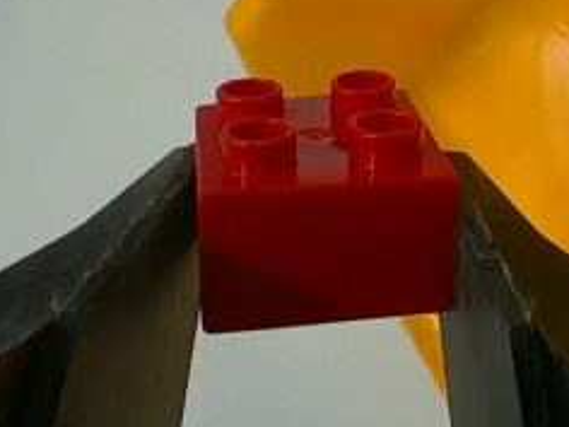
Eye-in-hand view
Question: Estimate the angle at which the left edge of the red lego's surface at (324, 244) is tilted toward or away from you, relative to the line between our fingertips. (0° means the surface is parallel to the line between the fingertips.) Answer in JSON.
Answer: {"direction": "toward", "degrees": 8}

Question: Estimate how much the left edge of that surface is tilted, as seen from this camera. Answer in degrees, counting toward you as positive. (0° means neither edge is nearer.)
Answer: 6

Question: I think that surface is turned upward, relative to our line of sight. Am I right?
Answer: No.

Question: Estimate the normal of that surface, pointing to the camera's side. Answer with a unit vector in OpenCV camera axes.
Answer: (0.05, 0.49, -0.87)

